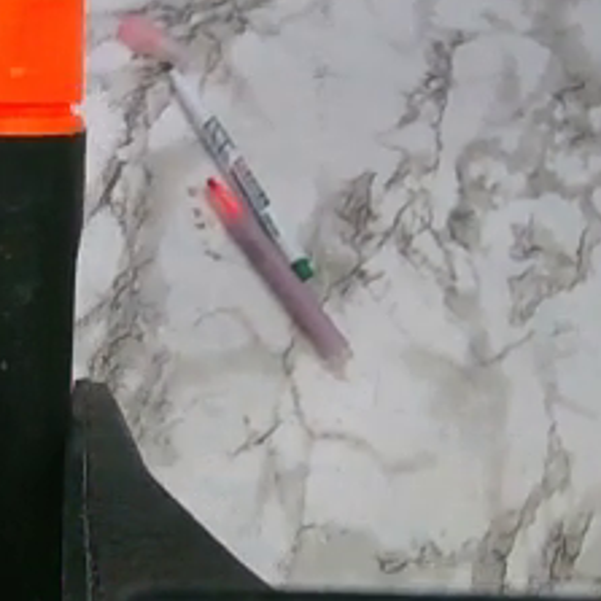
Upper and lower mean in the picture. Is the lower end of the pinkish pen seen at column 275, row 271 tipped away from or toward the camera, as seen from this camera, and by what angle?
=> toward the camera by 20 degrees
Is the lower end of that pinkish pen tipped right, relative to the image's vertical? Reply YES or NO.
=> YES
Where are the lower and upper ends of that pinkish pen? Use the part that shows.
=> column 344, row 363 and column 207, row 180
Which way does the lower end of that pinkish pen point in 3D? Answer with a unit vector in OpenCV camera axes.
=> x=0.57, y=0.76, z=-0.31
